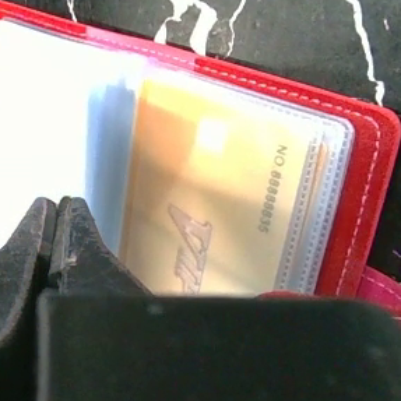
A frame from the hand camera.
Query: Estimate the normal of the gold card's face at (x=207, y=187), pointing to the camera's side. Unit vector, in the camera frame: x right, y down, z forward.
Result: [-0.57, 0.26, -0.78]
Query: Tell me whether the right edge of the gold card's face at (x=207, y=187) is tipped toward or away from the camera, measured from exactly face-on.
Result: toward the camera
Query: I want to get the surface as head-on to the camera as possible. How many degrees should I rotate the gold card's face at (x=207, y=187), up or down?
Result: turn it 17 deg up
